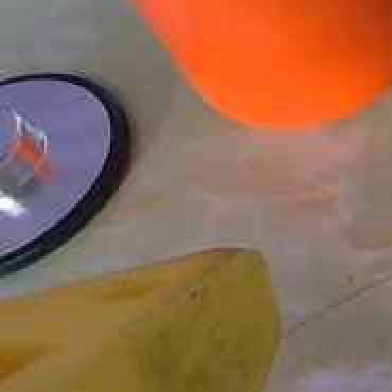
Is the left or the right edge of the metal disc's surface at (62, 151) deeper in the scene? the left edge
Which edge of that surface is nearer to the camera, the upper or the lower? the lower edge
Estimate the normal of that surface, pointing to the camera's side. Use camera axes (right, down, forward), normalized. [-0.34, -0.45, -0.82]
